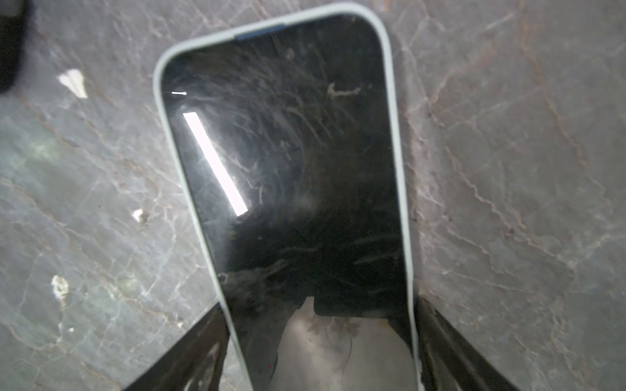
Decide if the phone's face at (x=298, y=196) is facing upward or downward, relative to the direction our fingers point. Upward.
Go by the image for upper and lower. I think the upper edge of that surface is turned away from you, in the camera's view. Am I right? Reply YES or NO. NO
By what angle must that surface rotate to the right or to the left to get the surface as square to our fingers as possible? Turn it to the right by 1°.
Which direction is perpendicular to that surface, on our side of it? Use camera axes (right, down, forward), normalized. [-0.05, 0.25, -0.97]
